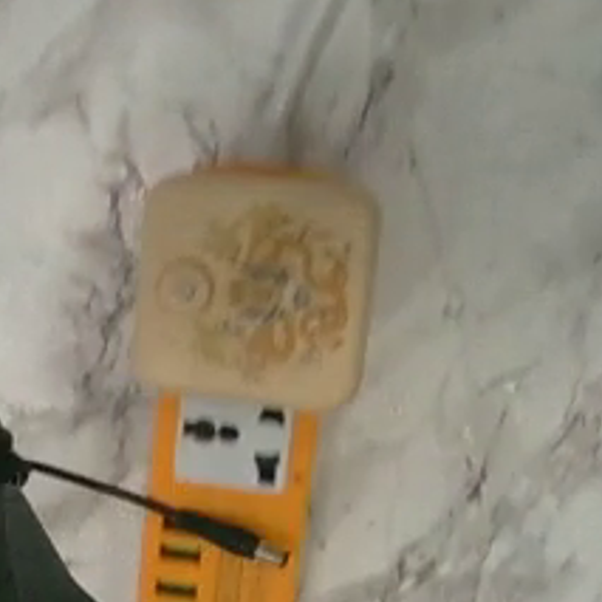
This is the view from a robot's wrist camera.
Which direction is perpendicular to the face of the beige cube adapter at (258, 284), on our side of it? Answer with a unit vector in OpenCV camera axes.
[-0.03, 0.09, -0.99]
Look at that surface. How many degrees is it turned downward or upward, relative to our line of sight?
Downward by 5 degrees
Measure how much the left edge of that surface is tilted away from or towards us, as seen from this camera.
Away from us by 4 degrees
